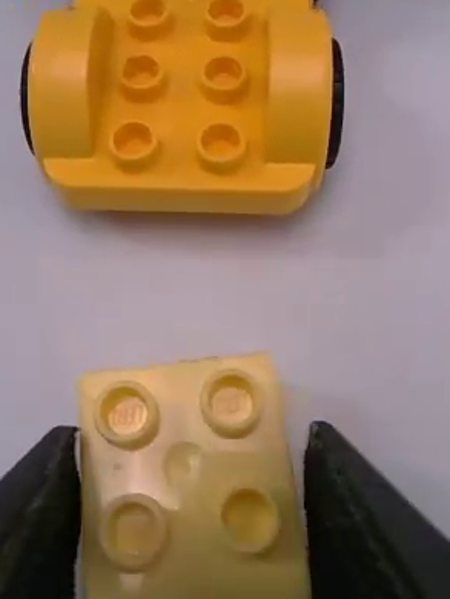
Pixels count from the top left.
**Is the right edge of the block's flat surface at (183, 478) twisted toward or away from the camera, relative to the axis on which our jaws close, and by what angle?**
0°

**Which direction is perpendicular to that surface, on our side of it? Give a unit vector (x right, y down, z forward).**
(0.04, -0.26, -0.96)

